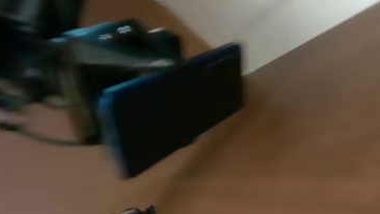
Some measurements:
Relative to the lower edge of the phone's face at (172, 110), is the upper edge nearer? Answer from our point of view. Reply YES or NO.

YES

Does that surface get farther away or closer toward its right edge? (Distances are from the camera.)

farther away

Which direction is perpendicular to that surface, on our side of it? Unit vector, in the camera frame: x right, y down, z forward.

(0.71, 0.25, -0.66)

